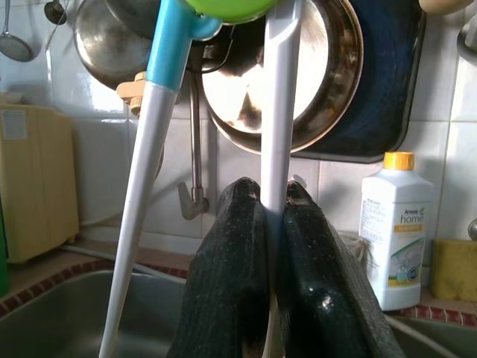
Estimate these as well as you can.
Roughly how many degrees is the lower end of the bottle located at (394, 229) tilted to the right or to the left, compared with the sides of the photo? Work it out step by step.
Ends: lower (392, 312); upper (397, 151)
Result: 2° left.
